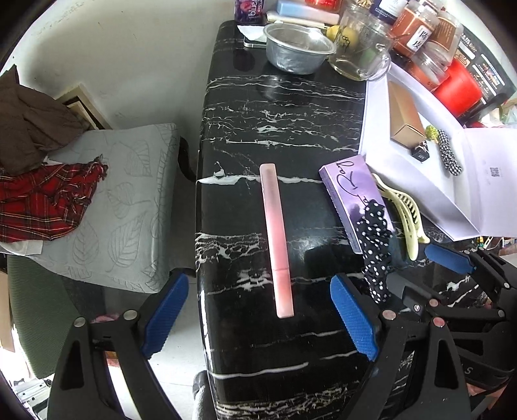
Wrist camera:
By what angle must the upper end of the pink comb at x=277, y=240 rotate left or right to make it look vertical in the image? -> turn it 7° right
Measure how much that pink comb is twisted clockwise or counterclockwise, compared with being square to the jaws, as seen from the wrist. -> 7° counterclockwise
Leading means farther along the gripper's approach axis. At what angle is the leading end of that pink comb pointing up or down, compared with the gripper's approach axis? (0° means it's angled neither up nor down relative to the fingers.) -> 63° up
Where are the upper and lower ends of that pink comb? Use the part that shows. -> x=266, y=163 and x=285, y=317
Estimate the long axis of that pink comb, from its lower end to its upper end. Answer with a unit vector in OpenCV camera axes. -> [-0.11, -0.97, 0.23]
